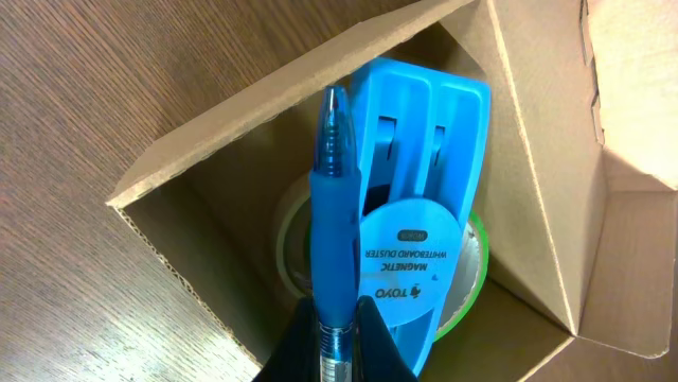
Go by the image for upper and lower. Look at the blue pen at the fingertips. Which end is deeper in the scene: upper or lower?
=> Lower
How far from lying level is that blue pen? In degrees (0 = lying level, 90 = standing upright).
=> 1°
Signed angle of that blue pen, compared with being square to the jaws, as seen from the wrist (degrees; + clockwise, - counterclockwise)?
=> -1
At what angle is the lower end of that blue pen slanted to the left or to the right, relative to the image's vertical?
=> 0°
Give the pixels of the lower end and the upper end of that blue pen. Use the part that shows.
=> (337,381) and (335,86)
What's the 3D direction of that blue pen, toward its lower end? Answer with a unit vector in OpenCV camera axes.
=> [0.00, 0.95, 0.32]
